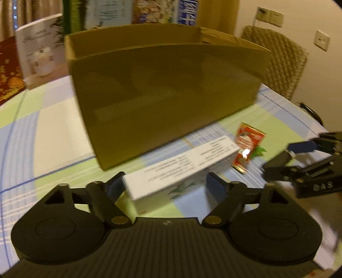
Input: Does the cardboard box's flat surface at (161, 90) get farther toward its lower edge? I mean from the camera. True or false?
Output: True
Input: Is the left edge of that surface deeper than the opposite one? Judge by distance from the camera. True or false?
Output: False
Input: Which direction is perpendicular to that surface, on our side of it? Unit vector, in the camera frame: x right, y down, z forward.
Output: [0.56, 0.63, -0.53]
